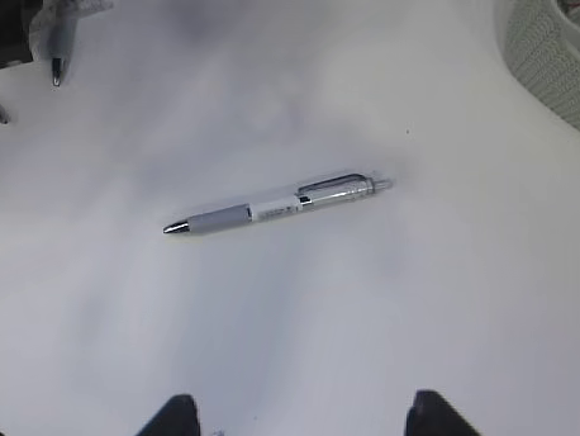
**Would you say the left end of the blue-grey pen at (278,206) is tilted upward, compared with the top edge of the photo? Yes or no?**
no

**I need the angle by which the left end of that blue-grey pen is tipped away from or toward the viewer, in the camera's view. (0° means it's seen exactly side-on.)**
7° toward

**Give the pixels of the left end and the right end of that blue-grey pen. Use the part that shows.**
(164,233) and (391,178)

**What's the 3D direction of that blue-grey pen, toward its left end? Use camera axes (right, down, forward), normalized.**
x=-0.96, y=0.24, z=-0.13

